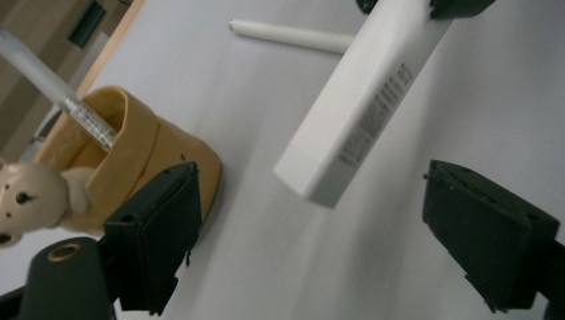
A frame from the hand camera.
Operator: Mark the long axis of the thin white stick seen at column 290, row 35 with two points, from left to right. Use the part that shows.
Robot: column 228, row 24 and column 351, row 46
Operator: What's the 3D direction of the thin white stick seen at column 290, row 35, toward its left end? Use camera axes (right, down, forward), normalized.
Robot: (-0.72, -0.38, 0.58)
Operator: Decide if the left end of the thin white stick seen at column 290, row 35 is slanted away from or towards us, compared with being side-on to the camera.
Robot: away from us
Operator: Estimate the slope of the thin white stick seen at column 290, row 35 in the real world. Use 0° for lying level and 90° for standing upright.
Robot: 1°
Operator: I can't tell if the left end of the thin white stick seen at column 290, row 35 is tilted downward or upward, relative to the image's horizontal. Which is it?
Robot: upward
